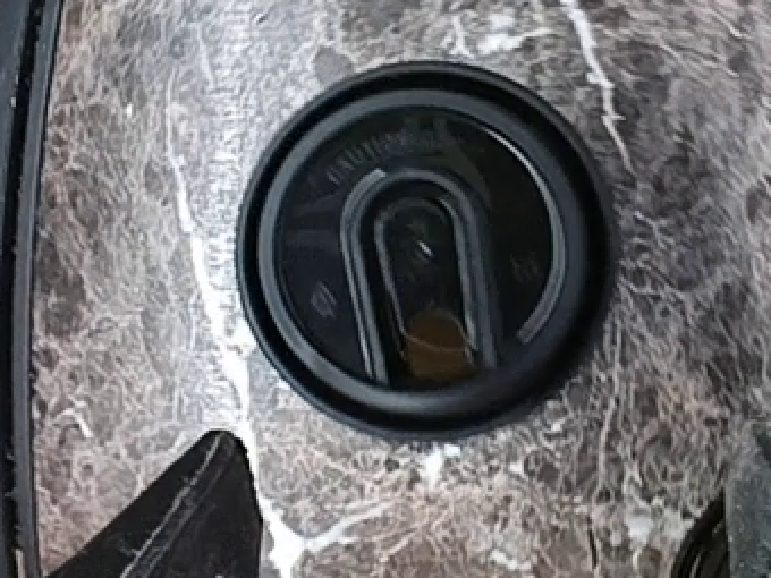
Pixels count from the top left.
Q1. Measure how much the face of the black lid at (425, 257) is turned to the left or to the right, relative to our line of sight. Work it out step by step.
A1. Normal (right, down, forward): [-0.16, 0.02, -0.99]
Result: to the left by 6 degrees

